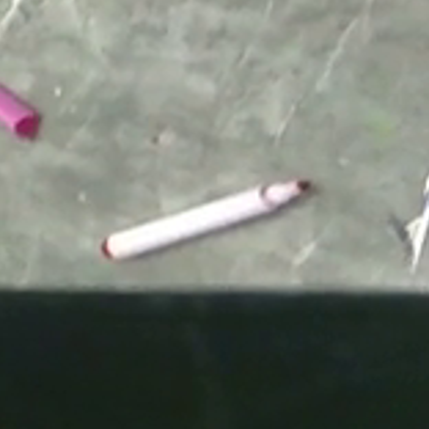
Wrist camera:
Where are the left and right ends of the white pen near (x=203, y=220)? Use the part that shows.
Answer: (x=102, y=252) and (x=310, y=186)
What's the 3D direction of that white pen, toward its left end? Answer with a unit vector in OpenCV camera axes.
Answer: [-0.78, 0.30, 0.54]
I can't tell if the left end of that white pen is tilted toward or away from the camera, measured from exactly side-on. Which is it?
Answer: Away from the camera.
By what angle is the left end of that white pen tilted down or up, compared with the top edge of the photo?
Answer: 18 degrees down.
